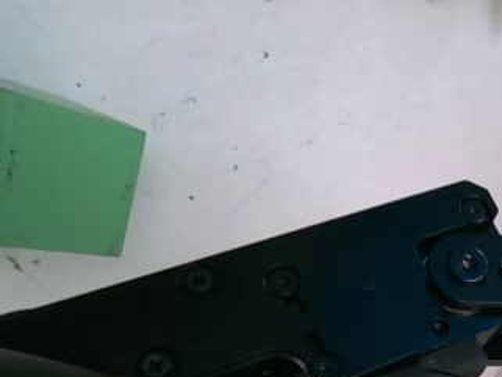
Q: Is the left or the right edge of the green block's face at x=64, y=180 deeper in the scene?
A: right
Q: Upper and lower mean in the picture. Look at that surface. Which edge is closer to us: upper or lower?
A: upper
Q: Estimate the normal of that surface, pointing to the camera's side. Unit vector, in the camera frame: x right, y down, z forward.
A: [0.65, 0.29, -0.70]
